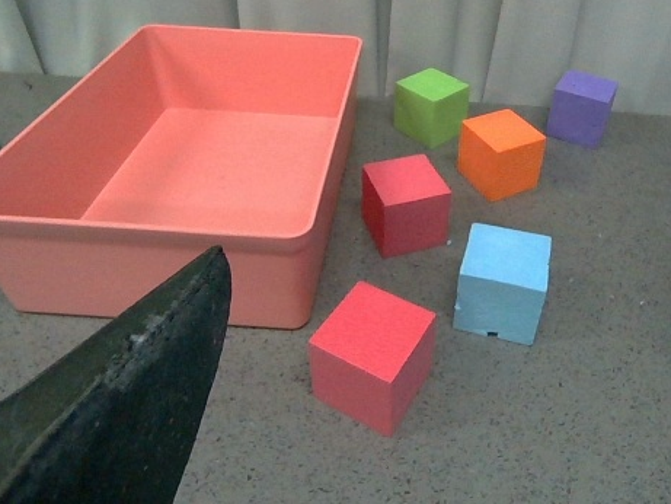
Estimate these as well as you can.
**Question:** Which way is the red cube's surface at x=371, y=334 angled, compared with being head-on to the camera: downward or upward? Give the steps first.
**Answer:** Normal (right, down, forward): [-0.03, -0.72, -0.70]
Result: upward

